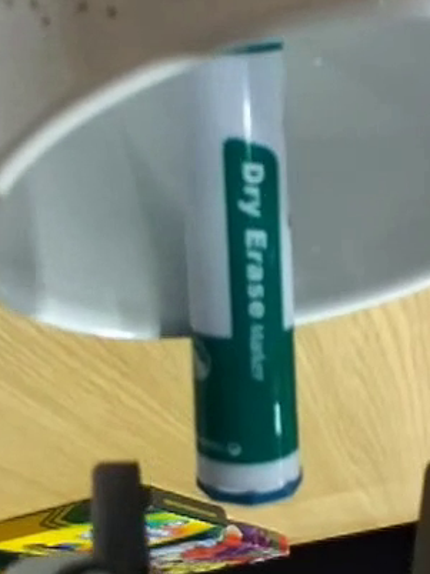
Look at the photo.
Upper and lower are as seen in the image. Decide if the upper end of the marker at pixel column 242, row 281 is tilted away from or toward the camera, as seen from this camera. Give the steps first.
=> Ends: upper column 240, row 45; lower column 243, row 504
Axis, lower to upper (right, down, forward): (-0.02, -0.97, -0.22)
Result: Toward.
